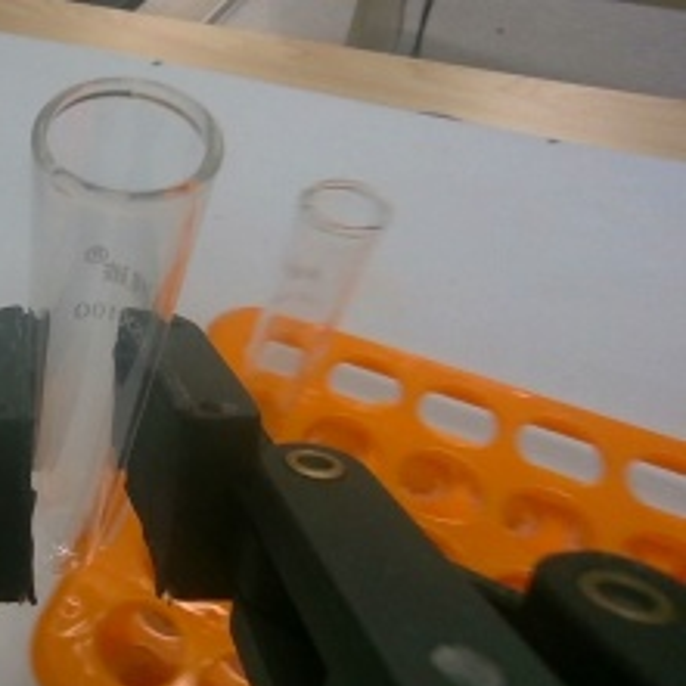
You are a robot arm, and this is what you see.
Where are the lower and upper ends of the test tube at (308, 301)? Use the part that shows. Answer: (261, 412) and (357, 183)
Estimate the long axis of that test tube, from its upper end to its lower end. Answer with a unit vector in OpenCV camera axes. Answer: x=-0.24, y=0.49, z=0.84
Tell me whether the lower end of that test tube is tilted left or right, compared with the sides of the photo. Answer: Left.
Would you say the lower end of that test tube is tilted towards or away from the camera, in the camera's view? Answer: Away.
